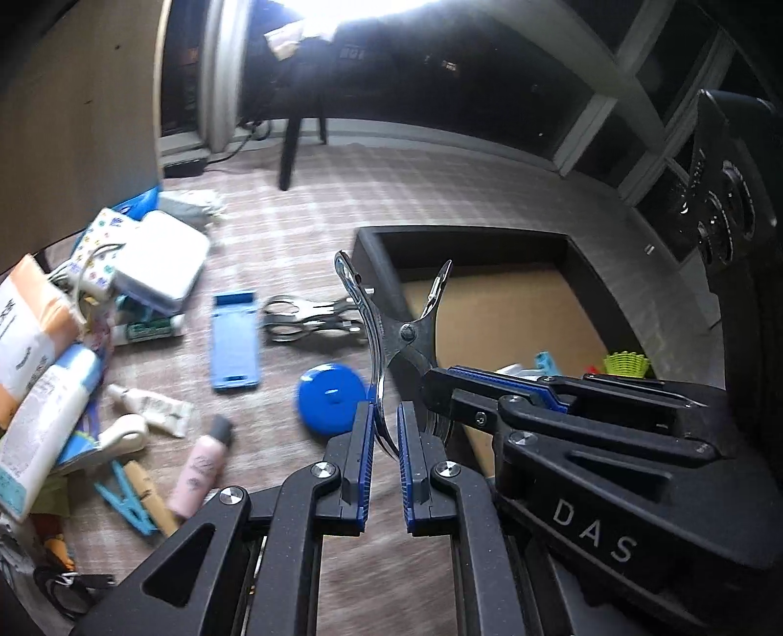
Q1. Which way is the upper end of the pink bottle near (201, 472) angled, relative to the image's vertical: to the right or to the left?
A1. Right.

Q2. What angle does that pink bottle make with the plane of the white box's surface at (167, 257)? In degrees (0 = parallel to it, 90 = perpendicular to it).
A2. 5°.

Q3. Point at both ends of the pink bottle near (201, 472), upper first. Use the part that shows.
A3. (231, 420) and (174, 523)

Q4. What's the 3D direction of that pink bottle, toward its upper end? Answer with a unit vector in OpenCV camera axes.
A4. x=0.30, y=-0.66, z=0.69

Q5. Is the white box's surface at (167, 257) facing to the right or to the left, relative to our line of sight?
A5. Right.

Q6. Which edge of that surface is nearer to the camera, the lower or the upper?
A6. Lower.

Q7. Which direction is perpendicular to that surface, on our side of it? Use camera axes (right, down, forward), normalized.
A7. x=0.72, y=-0.39, z=-0.57

